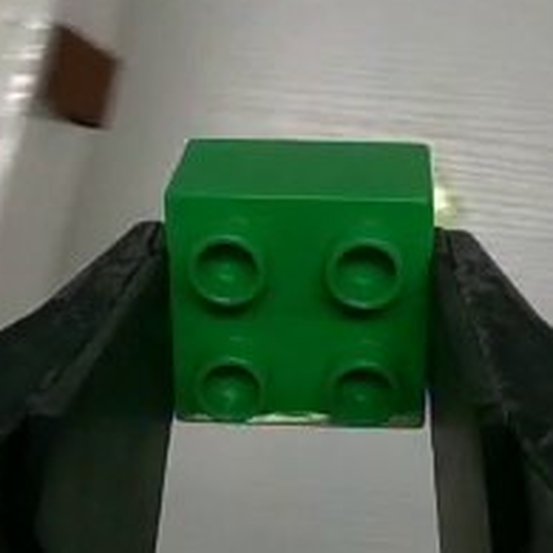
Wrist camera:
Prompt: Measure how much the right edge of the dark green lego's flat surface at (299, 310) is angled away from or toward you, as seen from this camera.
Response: 3 deg toward me

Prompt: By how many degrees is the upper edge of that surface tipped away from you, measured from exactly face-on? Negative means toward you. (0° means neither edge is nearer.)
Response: -28

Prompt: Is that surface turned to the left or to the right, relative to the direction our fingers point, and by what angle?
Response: 0 deg

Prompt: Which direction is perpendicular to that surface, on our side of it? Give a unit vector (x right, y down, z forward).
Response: x=-0.06, y=0.45, z=-0.89

